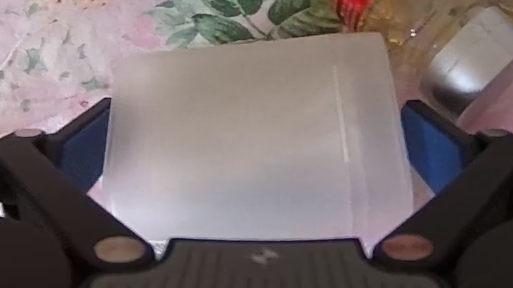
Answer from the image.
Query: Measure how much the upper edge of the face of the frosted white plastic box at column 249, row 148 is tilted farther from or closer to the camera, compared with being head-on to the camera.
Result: 16 degrees farther from the camera
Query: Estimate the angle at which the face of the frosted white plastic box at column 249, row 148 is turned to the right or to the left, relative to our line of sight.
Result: 6 degrees to the left
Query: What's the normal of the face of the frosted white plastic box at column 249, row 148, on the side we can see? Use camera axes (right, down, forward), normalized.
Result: x=-0.09, y=-0.28, z=-0.96
